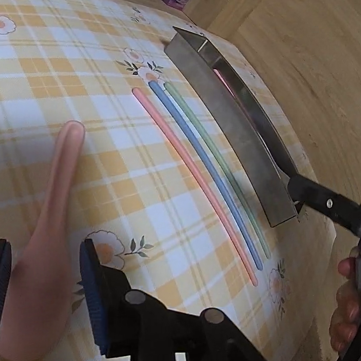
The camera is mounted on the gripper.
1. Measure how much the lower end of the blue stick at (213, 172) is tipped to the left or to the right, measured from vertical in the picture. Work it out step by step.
Ends: lower (261, 270); upper (150, 81)
Result: right by 30°
